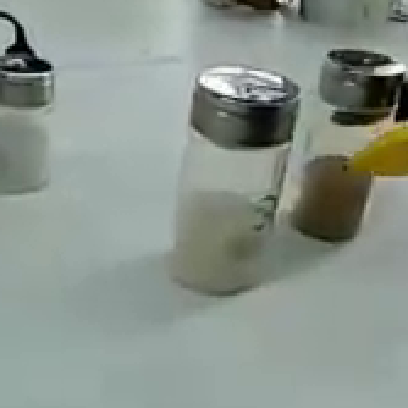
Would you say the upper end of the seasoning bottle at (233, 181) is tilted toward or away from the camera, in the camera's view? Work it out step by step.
Ends: upper (253, 68); lower (208, 292)
Axis, lower to upper (right, down, forward): [0.14, -0.83, -0.54]
Result: Toward the camera.
